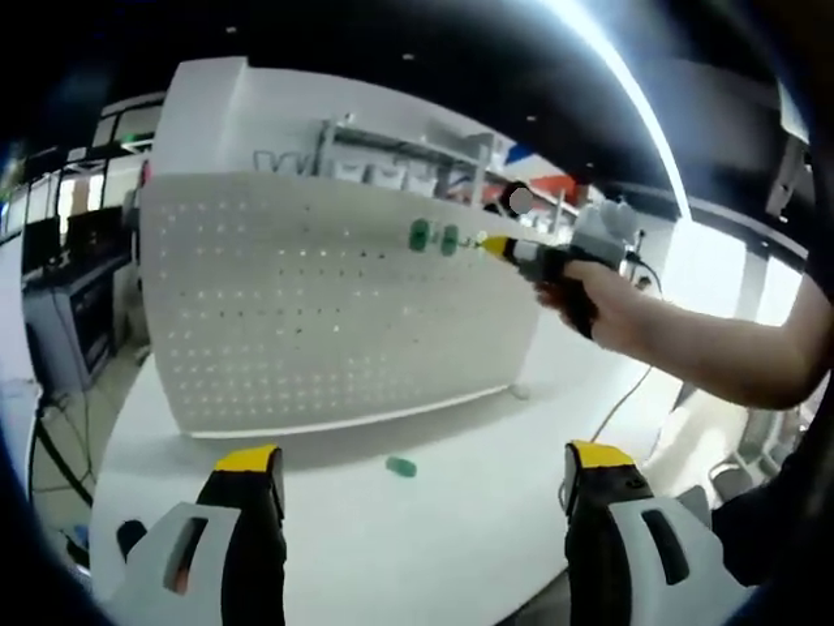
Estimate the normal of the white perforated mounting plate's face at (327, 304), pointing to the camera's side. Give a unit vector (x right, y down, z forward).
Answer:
x=0.48, y=0.37, z=-0.80
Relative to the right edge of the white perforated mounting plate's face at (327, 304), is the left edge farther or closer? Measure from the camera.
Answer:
Closer.
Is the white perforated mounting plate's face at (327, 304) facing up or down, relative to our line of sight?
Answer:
Down.
